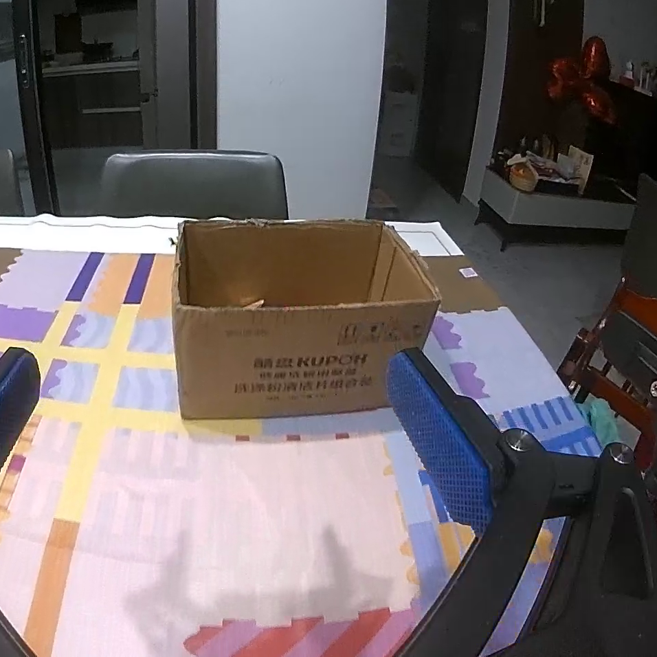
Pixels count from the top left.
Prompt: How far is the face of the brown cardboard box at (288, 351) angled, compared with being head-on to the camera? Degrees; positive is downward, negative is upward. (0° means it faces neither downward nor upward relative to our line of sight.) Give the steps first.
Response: Normal (right, down, forward): [0.22, 0.68, -0.70]
Result: 47

